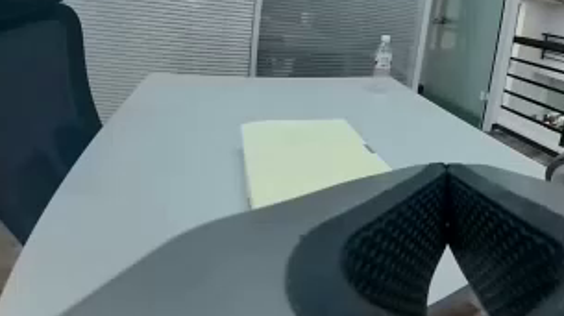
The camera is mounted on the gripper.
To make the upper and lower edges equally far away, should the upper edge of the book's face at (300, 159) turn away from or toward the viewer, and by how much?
Turn it 59° toward the viewer.
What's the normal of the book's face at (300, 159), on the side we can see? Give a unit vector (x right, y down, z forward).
(-0.01, -0.86, -0.51)
